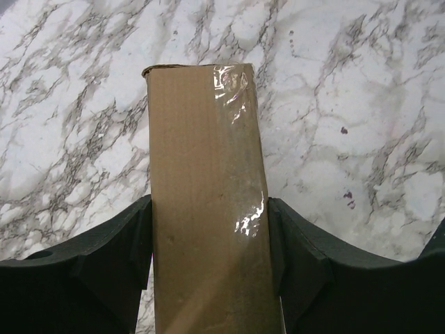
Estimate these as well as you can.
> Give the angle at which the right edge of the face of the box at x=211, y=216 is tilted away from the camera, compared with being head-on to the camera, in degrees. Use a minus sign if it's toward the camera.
0
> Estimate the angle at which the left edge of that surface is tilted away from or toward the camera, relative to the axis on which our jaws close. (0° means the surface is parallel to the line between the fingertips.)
3 degrees toward
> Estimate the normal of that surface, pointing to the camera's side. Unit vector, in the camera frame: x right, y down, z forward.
(0.04, -0.22, -0.98)
